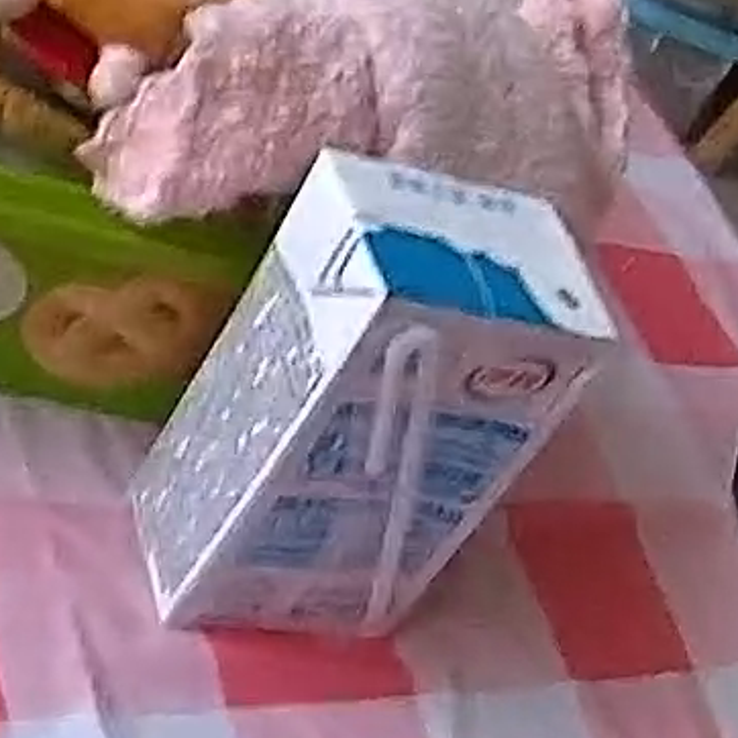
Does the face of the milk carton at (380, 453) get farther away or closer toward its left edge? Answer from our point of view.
Closer
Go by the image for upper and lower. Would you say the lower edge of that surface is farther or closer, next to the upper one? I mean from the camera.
Farther
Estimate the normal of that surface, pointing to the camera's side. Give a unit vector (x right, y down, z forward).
x=0.32, y=0.73, z=-0.60
